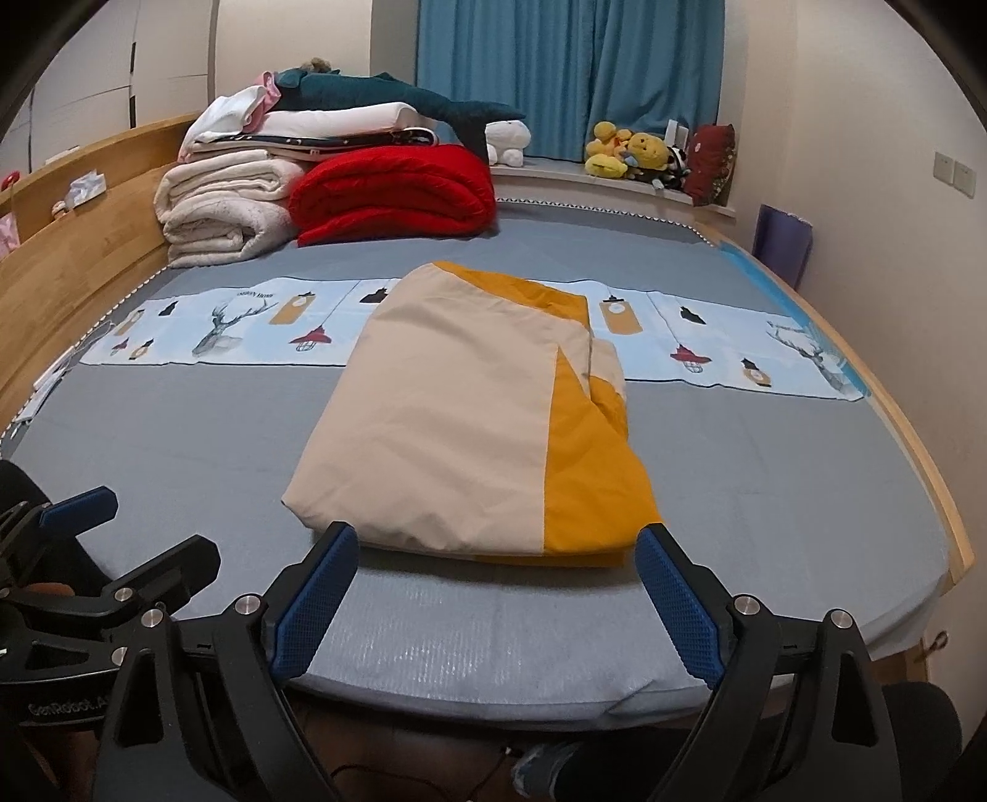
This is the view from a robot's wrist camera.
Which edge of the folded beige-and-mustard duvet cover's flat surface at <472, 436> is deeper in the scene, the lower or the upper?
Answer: the upper edge
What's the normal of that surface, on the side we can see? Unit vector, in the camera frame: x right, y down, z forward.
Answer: x=0.03, y=-0.67, z=-0.74
